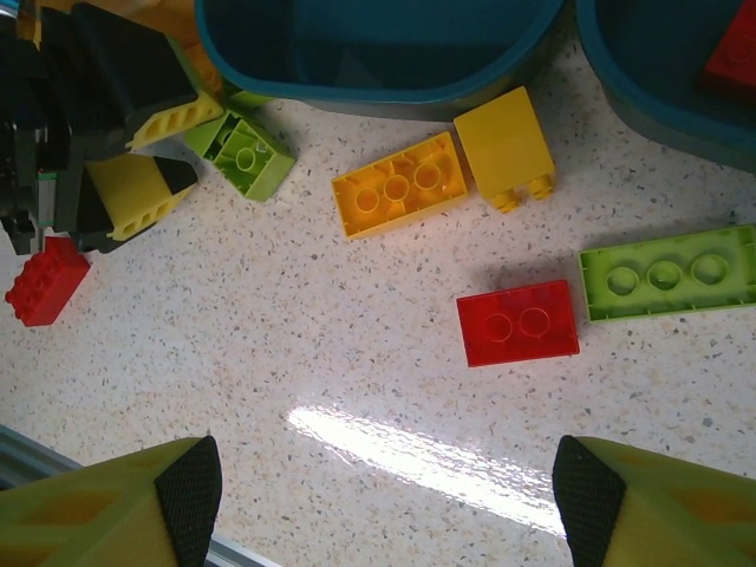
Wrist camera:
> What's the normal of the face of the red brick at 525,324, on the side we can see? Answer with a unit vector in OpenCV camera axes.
[-0.42, 0.01, -0.91]
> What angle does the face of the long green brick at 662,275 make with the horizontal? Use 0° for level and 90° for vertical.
4 degrees
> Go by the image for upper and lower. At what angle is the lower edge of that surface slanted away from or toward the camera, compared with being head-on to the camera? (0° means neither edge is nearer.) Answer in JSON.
{"direction": "toward", "degrees": 3}
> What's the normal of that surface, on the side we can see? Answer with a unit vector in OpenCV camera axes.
[-0.41, -0.03, -0.91]
